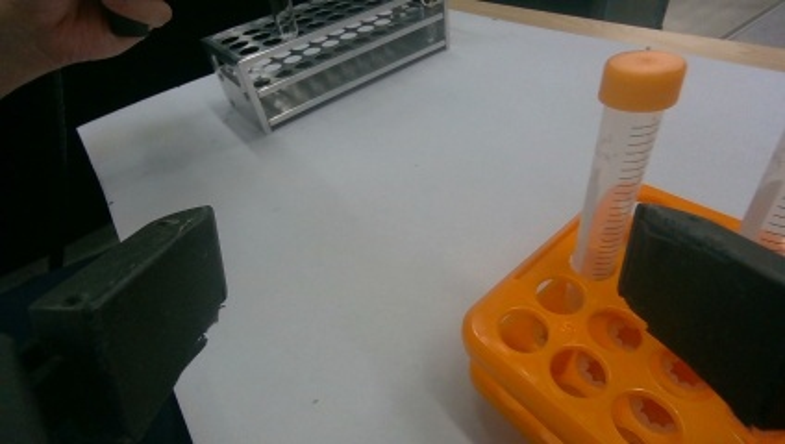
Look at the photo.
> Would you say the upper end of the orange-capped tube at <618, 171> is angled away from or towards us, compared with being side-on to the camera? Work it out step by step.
Ends: upper <651, 51>; lower <588, 278>
Axis, lower to upper (right, down, forward): x=-0.14, y=-0.74, z=-0.65
Result: towards
